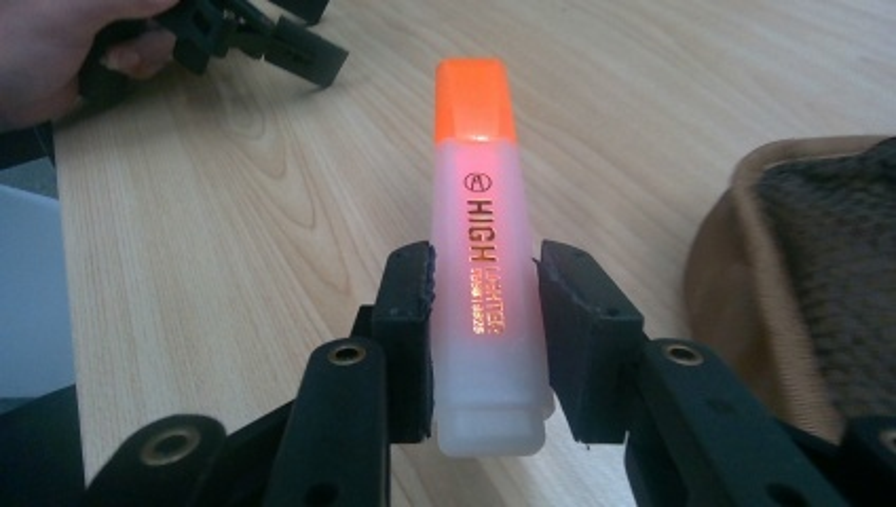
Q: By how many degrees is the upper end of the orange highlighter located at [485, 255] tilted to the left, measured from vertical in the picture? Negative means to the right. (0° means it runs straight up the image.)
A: 3
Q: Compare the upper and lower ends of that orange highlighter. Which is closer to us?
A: lower
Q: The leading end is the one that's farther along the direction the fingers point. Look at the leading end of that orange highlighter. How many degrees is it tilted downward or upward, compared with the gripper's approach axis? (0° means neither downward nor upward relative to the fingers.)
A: 43° up
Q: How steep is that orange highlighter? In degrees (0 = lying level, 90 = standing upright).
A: 8°
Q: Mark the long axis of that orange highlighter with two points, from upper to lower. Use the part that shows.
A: [474, 57] and [495, 455]
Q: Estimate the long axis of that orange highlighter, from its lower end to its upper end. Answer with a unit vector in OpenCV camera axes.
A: (-0.01, -0.87, 0.49)
